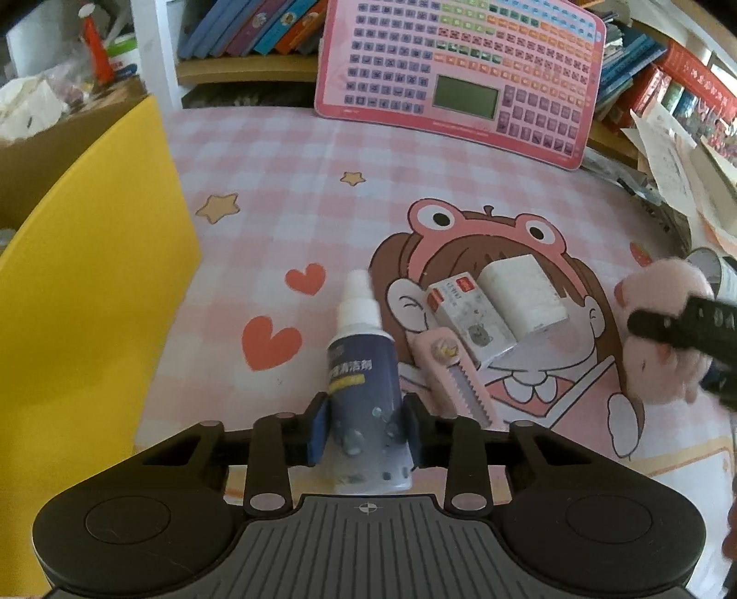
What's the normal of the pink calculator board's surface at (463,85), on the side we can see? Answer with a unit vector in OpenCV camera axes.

x=-0.03, y=0.52, z=-0.86

